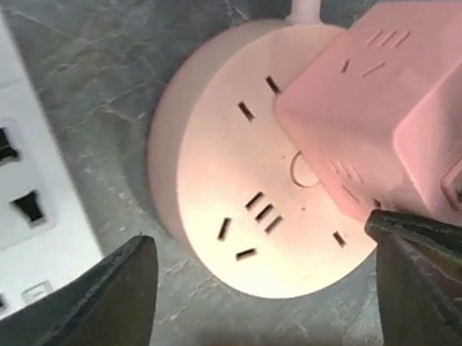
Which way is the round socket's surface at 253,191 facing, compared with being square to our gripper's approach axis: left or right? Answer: Right.
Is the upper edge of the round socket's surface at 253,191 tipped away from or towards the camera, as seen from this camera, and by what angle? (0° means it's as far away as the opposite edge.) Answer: 17 deg towards.
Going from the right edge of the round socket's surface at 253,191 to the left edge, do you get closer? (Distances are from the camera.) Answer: Yes.
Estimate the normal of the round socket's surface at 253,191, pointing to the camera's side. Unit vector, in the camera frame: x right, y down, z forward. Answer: [0.43, 0.24, -0.87]
